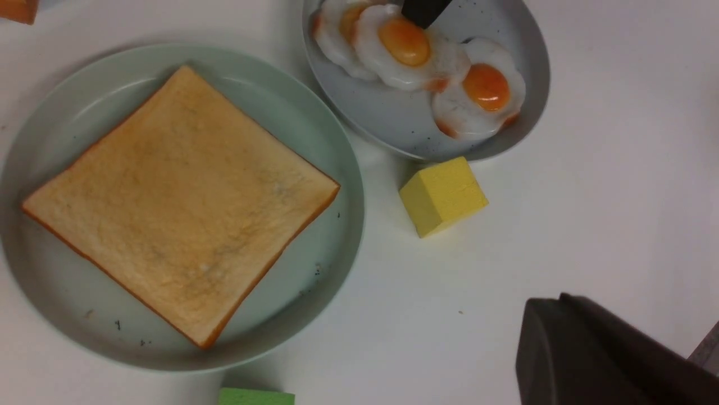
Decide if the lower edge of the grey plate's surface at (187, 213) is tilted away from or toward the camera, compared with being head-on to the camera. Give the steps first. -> Normal (right, down, forward): [0.27, -0.32, -0.91]
Result: Toward.
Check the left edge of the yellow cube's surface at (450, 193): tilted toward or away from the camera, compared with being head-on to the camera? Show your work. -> Normal (right, down, forward): [0.27, -0.32, -0.91]
Result: Toward.
